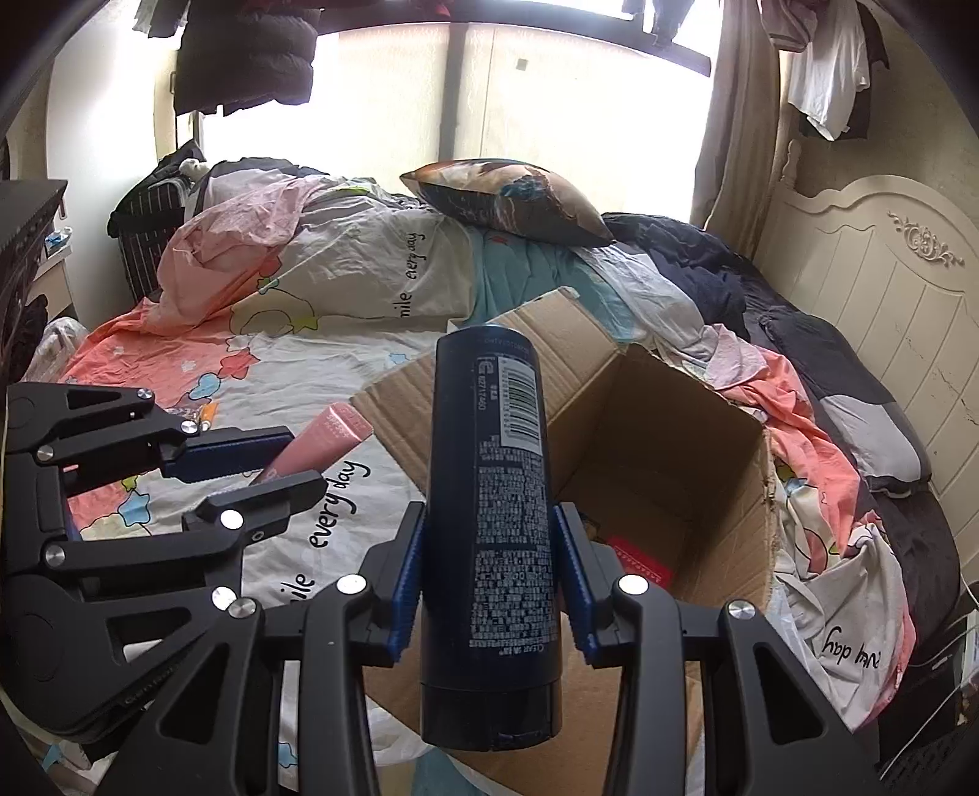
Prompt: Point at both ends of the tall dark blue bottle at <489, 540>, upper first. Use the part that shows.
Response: <483, 326> and <497, 750>

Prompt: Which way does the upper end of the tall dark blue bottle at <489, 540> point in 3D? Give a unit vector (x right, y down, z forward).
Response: (-0.03, -0.85, 0.52)

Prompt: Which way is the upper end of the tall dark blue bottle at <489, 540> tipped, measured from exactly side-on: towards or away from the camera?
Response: away

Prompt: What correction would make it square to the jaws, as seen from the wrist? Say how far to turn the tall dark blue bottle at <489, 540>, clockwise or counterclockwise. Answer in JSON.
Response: {"turn": "clockwise", "degrees": 3}

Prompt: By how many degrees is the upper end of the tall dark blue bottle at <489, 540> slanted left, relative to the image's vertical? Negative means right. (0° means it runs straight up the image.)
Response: 2

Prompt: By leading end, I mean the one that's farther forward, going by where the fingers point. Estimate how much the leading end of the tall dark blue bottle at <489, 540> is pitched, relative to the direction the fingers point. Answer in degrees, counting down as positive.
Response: -47

